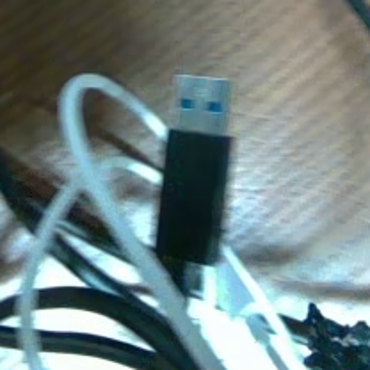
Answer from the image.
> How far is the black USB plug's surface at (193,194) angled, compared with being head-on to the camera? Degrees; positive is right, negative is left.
-6
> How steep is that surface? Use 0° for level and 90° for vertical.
24 degrees
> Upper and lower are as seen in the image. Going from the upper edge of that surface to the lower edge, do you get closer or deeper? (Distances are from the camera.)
deeper
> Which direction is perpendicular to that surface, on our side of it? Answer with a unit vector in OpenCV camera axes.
[-0.12, 0.29, -0.95]
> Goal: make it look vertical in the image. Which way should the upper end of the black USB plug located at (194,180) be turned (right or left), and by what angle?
turn it left by 5 degrees
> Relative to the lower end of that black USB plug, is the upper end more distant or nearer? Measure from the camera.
nearer
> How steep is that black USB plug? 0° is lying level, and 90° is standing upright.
4 degrees
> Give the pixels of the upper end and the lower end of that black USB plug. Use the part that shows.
(203,77) and (183,290)
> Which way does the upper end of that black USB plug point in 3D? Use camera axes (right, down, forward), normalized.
[0.10, -0.95, -0.28]
